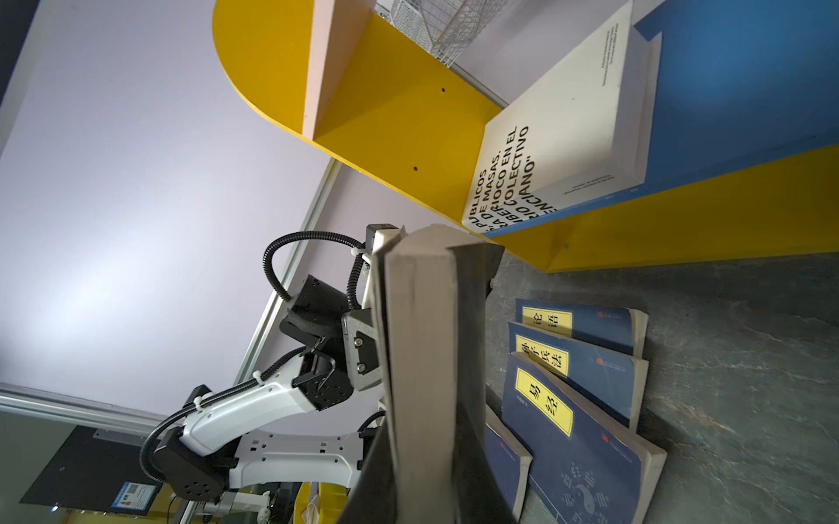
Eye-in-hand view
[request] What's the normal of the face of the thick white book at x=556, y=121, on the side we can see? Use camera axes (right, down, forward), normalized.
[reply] (-0.88, -0.34, -0.34)
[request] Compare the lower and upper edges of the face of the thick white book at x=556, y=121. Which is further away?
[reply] Upper
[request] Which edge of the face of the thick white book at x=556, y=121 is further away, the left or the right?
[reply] Left
